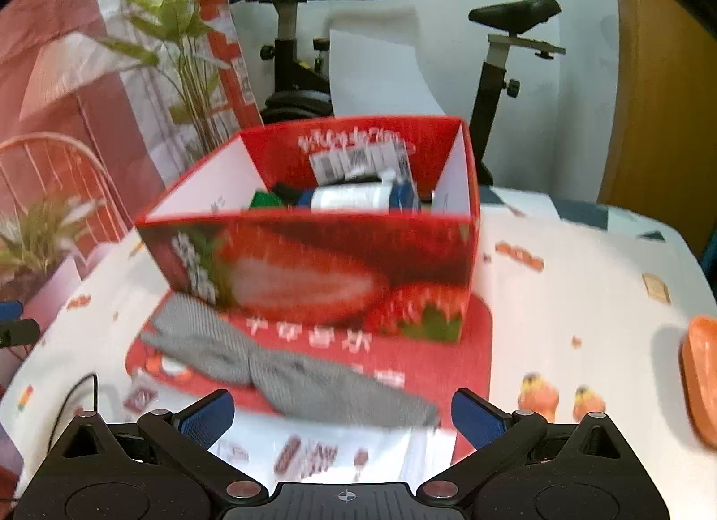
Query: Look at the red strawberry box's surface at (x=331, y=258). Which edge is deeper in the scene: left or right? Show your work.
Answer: Normal (right, down, forward): (-0.24, 0.64, -0.73)
Result: left
